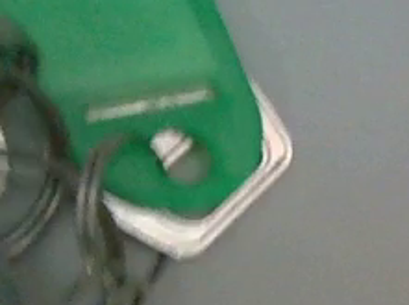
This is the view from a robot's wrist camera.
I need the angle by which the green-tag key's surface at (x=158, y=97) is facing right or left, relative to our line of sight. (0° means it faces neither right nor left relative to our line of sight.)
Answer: 6° right
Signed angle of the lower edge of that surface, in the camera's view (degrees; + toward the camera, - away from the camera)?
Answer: 3
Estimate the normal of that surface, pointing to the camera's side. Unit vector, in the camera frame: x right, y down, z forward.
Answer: (0.15, 0.00, -0.99)
